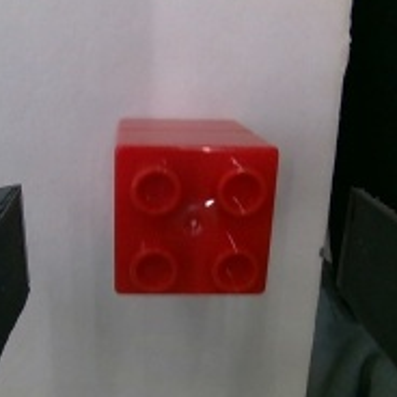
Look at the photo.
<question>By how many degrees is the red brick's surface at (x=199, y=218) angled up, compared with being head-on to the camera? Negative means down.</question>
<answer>-18</answer>
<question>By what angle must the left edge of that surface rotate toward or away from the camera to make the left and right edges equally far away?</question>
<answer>Turn it away from the camera by 7 degrees.</answer>
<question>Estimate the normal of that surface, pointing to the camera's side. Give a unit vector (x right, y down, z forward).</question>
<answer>[0.11, 0.26, -0.96]</answer>
